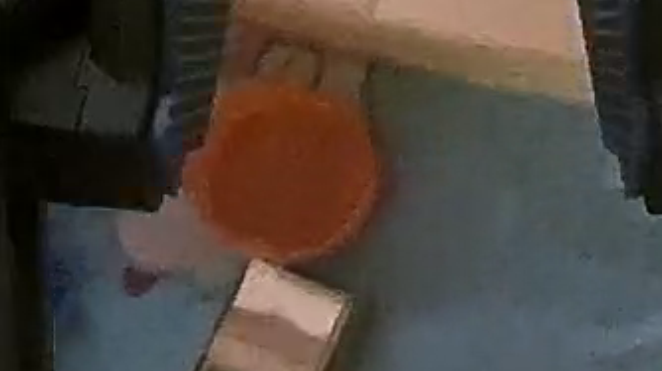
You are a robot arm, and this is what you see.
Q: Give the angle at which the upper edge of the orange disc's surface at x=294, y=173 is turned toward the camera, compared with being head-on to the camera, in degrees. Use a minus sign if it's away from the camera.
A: -4
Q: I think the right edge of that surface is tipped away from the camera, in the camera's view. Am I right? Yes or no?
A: no
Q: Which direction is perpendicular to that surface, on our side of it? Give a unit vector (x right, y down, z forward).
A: (-0.31, -0.06, -0.95)
